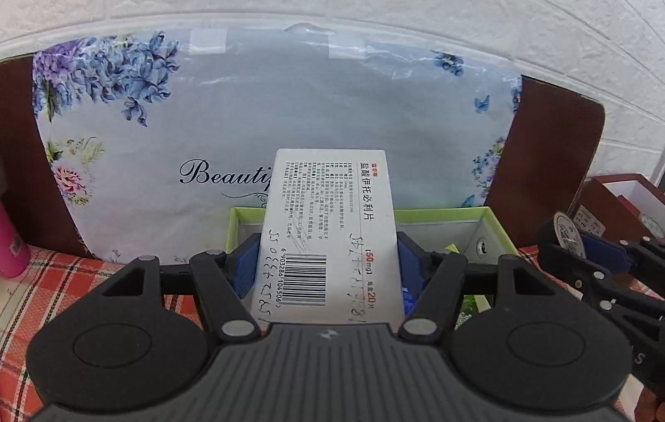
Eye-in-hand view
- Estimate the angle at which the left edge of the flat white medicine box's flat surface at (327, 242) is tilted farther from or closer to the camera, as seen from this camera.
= 0 degrees
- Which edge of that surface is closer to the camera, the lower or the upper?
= lower
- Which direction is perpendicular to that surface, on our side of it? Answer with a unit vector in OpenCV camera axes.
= x=0.01, y=-0.52, z=-0.85
